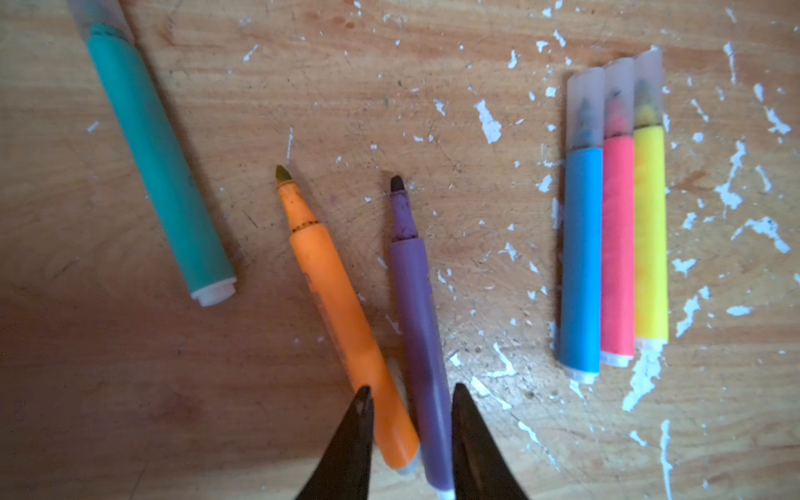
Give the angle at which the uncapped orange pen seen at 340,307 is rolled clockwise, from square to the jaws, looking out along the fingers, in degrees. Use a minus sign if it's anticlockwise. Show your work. Ends: upper 277,166; lower 411,463
Axis, lower to upper (right, down, forward): (-0.44, -0.90, -0.02)
Fingers: (0.01, -0.48, 0.88)
Result: -28
